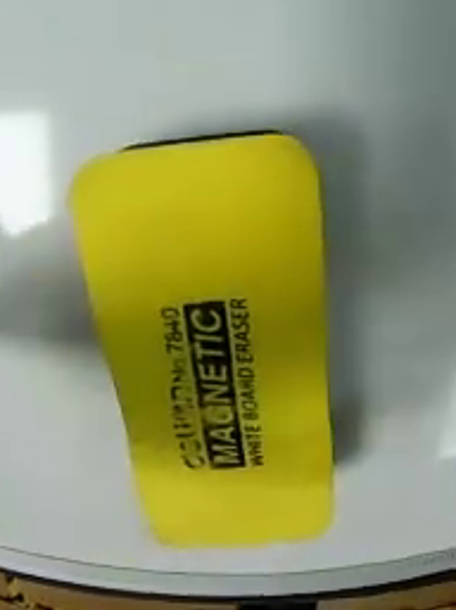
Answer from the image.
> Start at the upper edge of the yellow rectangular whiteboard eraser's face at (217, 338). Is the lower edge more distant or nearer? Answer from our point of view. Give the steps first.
Normal (right, down, forward): [-0.03, 0.38, -0.93]
Result: More distant.
